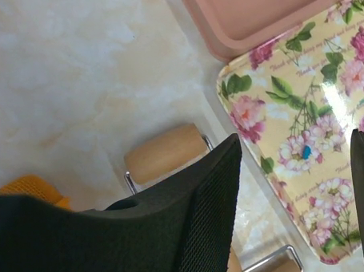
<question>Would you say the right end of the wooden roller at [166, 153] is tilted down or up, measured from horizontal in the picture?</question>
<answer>Up</answer>
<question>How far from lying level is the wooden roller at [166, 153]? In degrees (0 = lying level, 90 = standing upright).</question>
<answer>1 deg</answer>
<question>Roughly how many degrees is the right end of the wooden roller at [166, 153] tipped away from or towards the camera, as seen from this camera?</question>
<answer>Towards by 3 deg</answer>
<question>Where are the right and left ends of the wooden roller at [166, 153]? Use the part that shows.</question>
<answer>[202, 134] and [128, 172]</answer>
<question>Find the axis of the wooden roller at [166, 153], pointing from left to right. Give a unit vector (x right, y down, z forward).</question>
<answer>(0.89, -0.46, 0.00)</answer>
